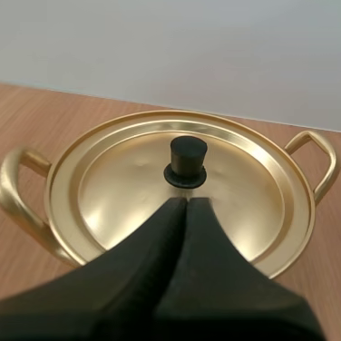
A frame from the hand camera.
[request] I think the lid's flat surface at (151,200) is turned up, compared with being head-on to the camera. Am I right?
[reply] Yes
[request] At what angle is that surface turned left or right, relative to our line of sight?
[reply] Right by 4 degrees
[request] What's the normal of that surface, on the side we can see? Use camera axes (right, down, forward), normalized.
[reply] x=0.09, y=-0.77, z=-0.63
